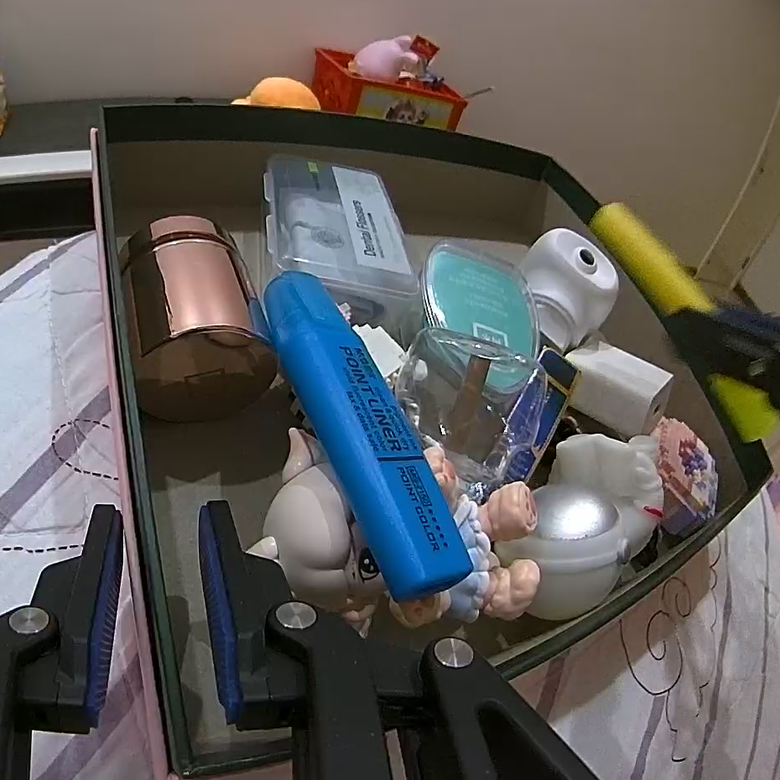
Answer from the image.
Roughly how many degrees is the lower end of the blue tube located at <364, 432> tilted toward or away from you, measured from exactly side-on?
33 degrees toward
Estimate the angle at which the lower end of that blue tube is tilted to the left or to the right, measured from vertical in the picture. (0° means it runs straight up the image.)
27 degrees right
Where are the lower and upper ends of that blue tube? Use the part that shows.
<438, 593> and <278, 275>
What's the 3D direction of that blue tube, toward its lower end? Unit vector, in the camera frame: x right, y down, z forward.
[0.45, 0.72, -0.53]
